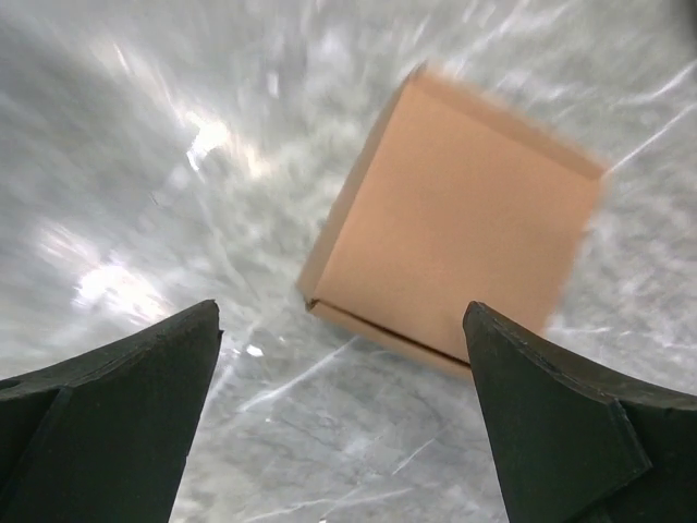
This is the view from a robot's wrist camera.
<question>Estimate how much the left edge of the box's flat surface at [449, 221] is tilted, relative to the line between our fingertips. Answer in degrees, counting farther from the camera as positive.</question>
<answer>-10</answer>
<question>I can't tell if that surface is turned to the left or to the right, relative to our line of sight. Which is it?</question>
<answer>To the right</answer>
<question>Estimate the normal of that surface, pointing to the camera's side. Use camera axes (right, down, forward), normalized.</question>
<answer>[0.15, 0.03, -0.99]</answer>
